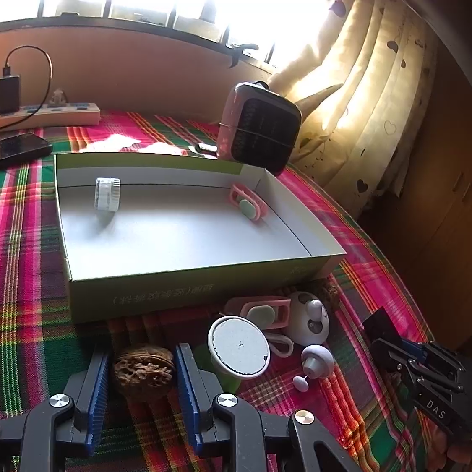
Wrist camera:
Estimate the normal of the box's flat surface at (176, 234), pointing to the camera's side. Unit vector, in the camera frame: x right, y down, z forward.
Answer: x=0.42, y=-0.74, z=-0.53
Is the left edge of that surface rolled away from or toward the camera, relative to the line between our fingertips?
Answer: Toward
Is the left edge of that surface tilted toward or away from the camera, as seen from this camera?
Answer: Toward
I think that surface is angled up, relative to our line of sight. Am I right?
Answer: Yes
